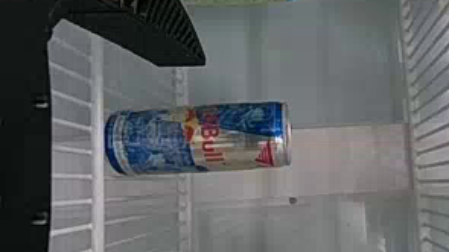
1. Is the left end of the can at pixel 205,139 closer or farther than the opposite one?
Farther.
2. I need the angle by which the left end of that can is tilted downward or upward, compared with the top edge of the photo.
1° down.
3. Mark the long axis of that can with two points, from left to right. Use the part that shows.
105,140 and 290,138
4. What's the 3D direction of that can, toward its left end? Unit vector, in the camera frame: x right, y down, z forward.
[-0.96, 0.03, 0.27]
